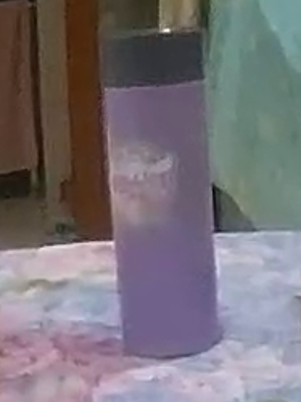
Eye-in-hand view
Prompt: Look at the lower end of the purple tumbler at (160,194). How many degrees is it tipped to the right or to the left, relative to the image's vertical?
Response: To the right by 4 degrees.

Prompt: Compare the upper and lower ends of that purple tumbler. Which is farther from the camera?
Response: The lower end.

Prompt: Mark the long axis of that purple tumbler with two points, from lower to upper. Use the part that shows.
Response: (175,356) and (150,30)

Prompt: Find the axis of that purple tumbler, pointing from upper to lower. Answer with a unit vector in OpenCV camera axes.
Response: [0.09, 0.98, 0.16]

